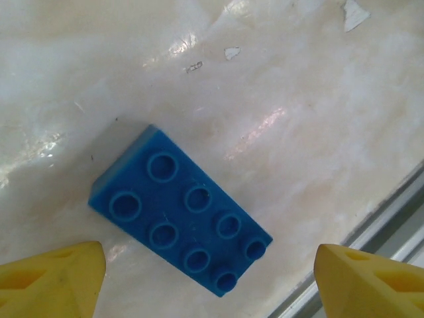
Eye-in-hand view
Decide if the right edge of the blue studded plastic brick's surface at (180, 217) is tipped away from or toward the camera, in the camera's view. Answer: Away
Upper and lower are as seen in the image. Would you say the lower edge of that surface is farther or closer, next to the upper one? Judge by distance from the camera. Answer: Farther
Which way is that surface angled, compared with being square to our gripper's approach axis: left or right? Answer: Right
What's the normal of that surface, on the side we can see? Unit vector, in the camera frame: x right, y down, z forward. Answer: (0.39, 0.22, -0.90)
